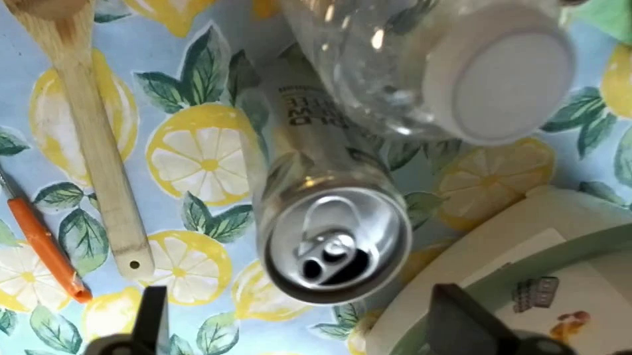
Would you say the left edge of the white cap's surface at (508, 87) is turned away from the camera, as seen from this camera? No.
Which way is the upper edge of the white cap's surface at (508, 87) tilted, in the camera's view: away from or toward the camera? Toward.
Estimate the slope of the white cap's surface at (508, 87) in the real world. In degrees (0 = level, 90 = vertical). 1°.
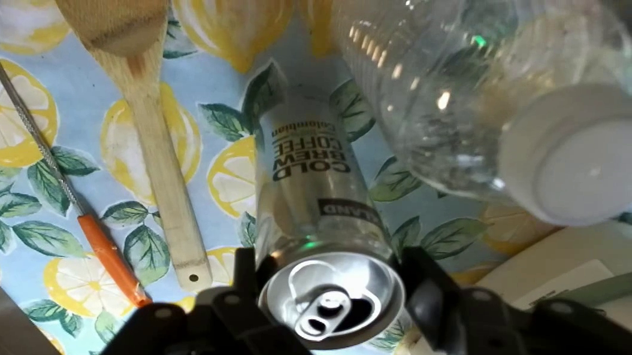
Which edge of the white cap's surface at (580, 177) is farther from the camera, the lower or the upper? Lower.
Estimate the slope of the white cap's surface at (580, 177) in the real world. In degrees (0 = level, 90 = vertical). 4°.
